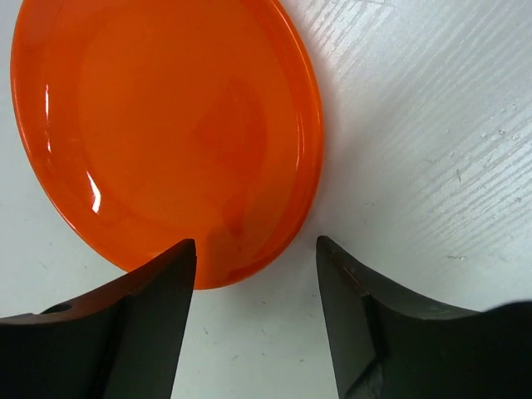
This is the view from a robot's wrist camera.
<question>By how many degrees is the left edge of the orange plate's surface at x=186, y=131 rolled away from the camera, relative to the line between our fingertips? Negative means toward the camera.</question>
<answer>17</answer>
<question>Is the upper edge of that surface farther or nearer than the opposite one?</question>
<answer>nearer</answer>
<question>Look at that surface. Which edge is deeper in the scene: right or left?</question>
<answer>the left edge</answer>
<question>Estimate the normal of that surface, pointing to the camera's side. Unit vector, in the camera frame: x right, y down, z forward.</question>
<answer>(-0.29, 0.31, -0.90)</answer>
